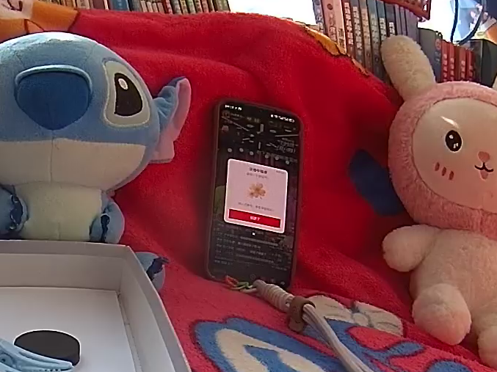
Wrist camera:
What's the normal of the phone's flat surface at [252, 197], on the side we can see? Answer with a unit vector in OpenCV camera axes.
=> [0.23, -0.22, -0.95]
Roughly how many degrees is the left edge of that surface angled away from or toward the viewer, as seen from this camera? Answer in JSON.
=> {"direction": "toward", "degrees": 14}
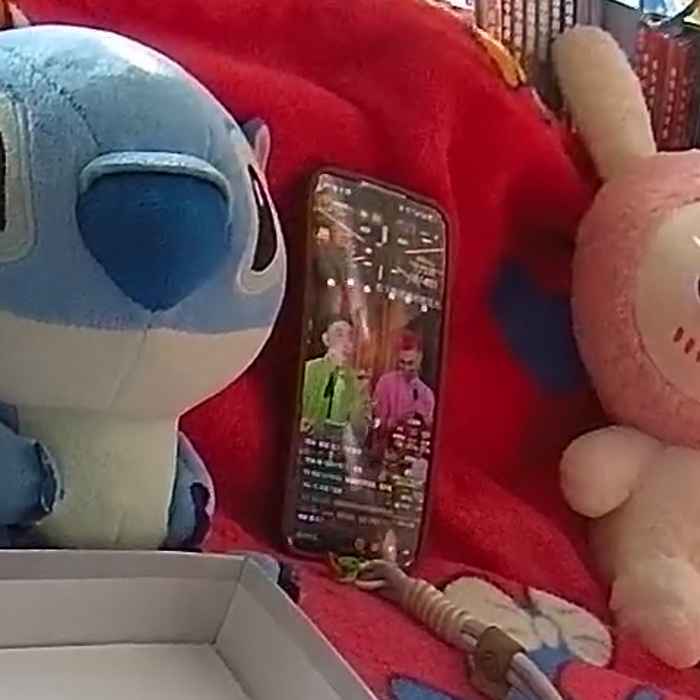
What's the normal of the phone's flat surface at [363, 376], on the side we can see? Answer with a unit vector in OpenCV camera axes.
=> [0.54, -0.02, -0.84]
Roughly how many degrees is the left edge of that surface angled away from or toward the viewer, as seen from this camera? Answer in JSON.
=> {"direction": "toward", "degrees": 33}
